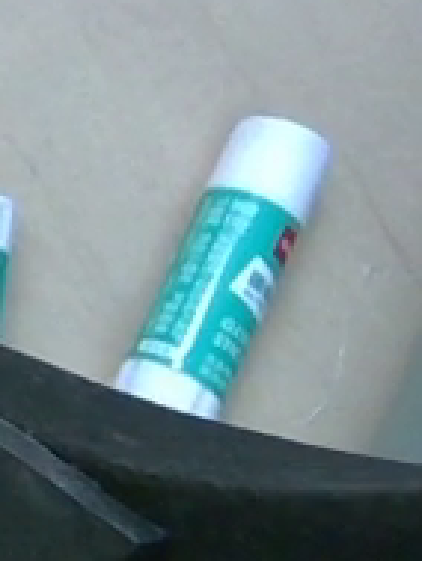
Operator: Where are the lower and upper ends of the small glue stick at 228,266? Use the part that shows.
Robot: 168,410 and 289,121
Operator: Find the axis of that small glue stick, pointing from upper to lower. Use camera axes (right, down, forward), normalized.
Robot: (-0.34, 0.83, -0.44)
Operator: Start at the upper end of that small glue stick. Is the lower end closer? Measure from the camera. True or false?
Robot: true
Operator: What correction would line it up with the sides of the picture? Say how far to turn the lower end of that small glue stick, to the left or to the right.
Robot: turn it right by 23 degrees
